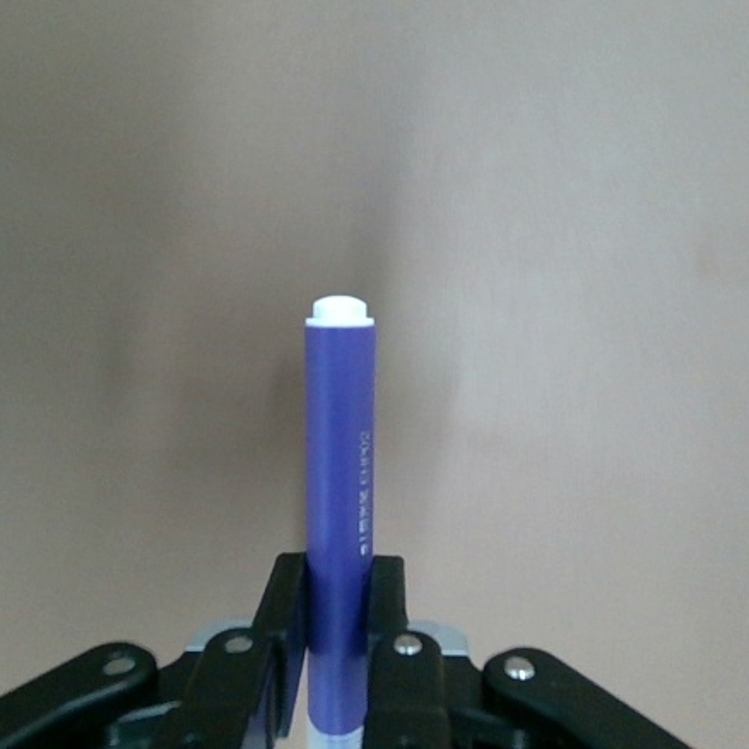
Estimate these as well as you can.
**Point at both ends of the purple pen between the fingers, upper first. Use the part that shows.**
(340, 296) and (339, 748)

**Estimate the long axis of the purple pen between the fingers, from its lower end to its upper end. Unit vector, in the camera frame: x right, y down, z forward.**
[0.01, -0.99, -0.12]

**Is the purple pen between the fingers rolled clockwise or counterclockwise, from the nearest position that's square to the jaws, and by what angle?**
Clockwise by 2 degrees

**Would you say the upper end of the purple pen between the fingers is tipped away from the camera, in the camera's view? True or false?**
False

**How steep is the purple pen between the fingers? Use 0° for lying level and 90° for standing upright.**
0 degrees

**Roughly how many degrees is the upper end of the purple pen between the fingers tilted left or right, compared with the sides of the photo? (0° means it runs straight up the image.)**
0 degrees

